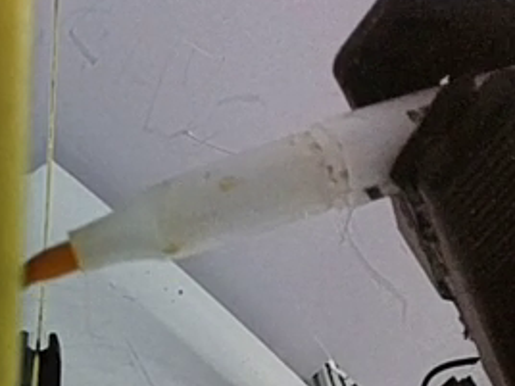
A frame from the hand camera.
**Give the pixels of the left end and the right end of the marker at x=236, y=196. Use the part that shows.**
x=23, y=275 and x=450, y=119

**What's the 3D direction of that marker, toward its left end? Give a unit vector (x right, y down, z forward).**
(-0.94, 0.34, -0.07)

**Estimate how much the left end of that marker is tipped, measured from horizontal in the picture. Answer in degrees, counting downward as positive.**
20

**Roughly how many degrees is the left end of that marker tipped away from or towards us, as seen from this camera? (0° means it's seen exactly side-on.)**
towards by 3°

